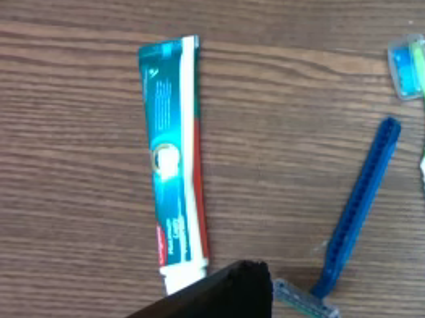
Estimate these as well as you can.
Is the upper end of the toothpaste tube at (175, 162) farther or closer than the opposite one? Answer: farther
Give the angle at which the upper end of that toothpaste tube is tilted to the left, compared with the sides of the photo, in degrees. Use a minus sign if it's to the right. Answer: 4
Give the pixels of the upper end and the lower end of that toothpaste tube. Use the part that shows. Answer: (166, 35) and (185, 290)
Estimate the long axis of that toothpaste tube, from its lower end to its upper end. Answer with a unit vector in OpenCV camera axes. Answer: [-0.10, -0.98, 0.19]
